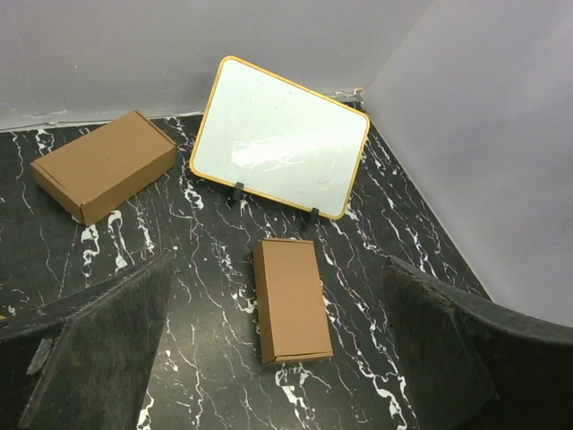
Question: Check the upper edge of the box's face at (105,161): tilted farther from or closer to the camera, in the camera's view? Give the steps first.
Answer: Normal (right, down, forward): (0.41, -0.48, -0.78)
Result: farther

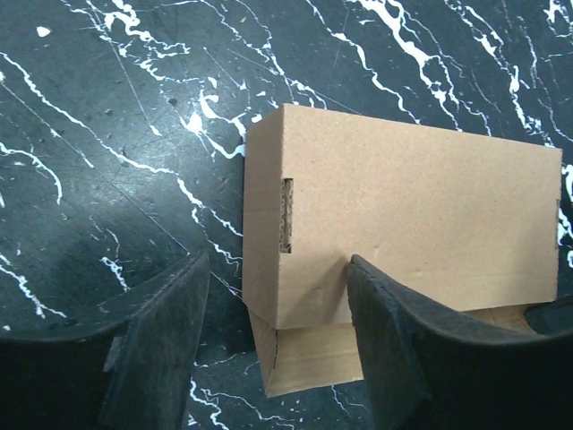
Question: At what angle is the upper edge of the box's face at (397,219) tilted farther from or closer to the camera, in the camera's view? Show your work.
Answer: Normal (right, down, forward): (0.39, 0.01, -0.92)
Result: closer by 2°

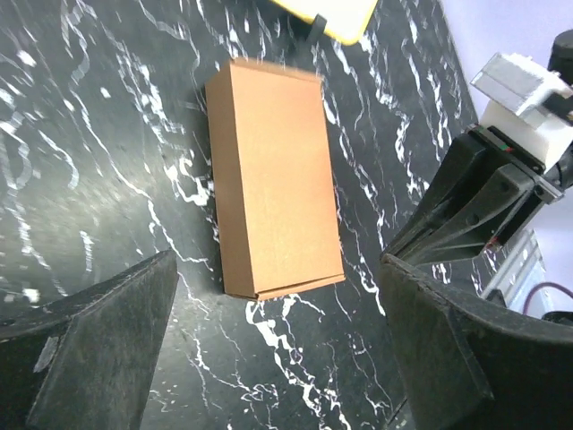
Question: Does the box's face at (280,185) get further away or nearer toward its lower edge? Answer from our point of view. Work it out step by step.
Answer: Normal (right, down, forward): (0.59, -0.11, -0.80)
Result: nearer

